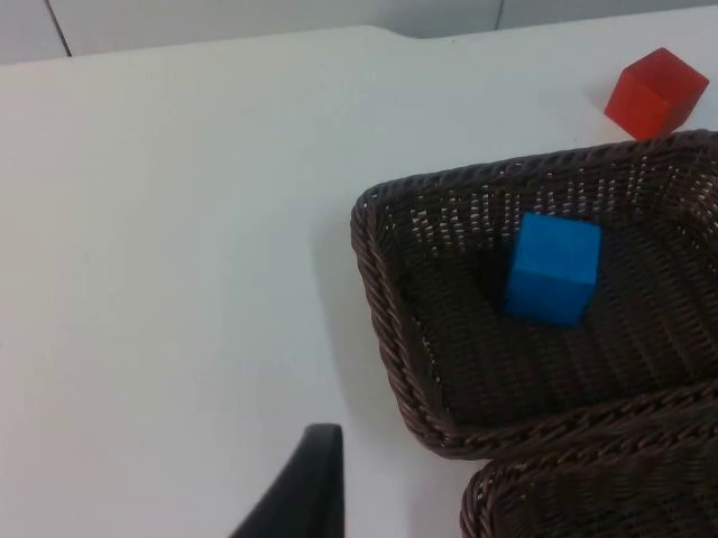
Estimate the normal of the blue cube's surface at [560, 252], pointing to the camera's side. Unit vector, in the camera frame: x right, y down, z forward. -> (0.01, -0.56, -0.83)
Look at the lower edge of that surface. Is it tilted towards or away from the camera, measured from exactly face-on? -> Towards.
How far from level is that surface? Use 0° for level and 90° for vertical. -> 2°.
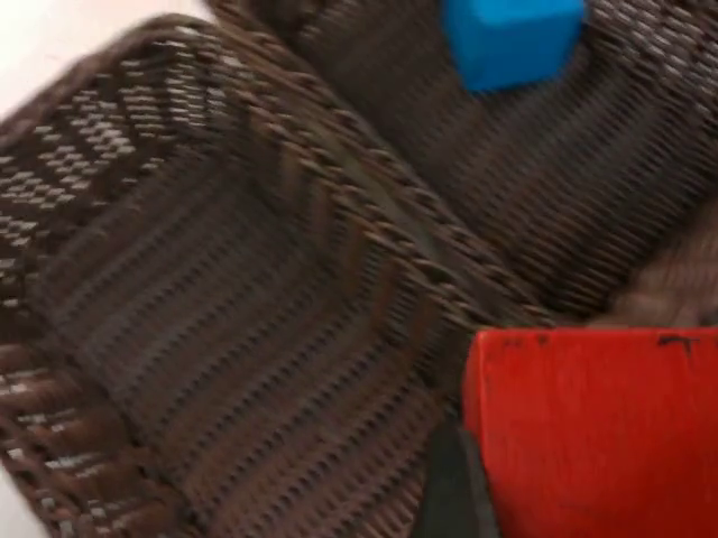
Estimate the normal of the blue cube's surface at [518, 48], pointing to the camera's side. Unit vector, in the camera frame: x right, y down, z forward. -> (0.19, 0.91, -0.37)
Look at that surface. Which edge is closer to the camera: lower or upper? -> Upper.
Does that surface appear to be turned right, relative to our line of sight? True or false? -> True.
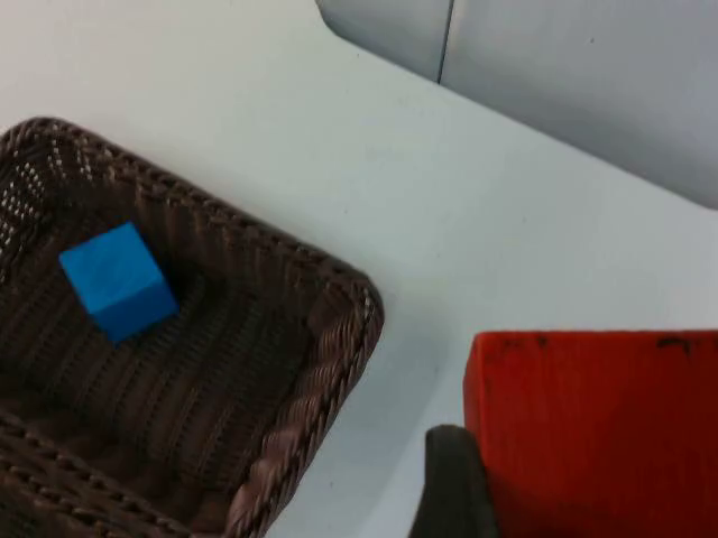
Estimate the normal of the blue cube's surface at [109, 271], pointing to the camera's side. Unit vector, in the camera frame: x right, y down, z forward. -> (0.01, -0.43, -0.90)
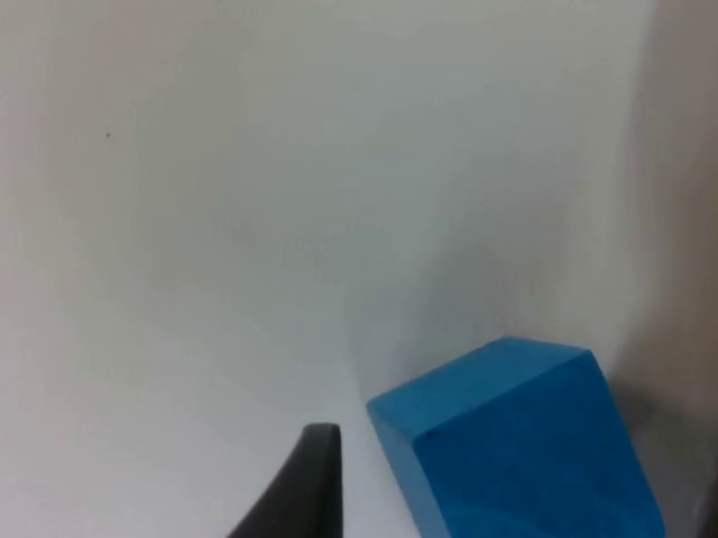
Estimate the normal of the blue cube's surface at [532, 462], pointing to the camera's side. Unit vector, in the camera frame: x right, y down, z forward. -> (0.18, -0.05, -0.98)
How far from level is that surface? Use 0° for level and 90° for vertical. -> 0°.
